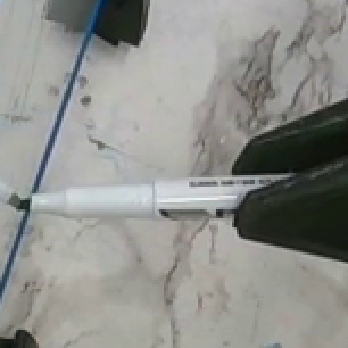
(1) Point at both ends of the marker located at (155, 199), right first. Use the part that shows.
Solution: (288, 189) and (30, 208)
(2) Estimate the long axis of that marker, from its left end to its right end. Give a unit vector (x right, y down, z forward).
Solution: [1.00, -0.06, 0.04]
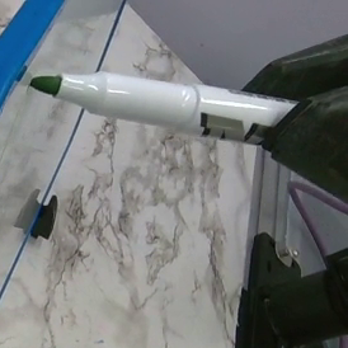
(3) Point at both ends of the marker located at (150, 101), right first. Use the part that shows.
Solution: (285, 127) and (31, 79)
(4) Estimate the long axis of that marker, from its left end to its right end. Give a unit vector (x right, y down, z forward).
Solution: [0.81, 0.17, 0.56]
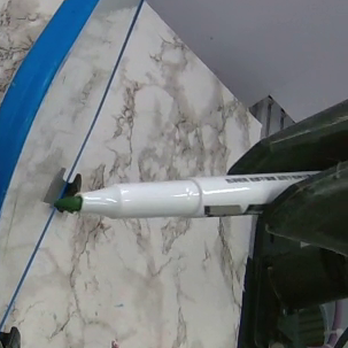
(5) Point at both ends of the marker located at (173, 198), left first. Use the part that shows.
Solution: (54, 207) and (318, 189)
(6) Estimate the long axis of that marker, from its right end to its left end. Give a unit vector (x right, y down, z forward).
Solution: [-0.80, 0.01, -0.60]
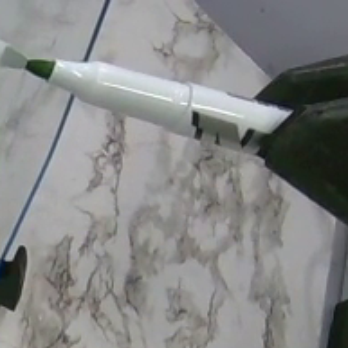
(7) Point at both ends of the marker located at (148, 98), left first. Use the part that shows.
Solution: (26, 64) and (279, 135)
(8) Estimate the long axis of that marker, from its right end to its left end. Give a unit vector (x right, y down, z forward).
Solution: [-0.87, -0.31, -0.38]
